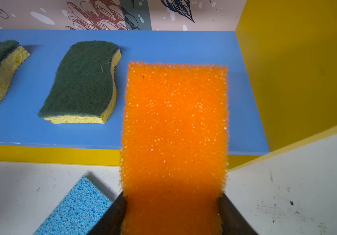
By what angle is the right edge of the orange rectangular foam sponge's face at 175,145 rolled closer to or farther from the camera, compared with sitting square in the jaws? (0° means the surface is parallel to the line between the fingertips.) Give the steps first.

Normal (right, down, forward): x=0.04, y=-0.11, z=-0.99
Line between the fingertips: x=1.00, y=0.00, z=-0.02
Result: farther from the camera by 4°

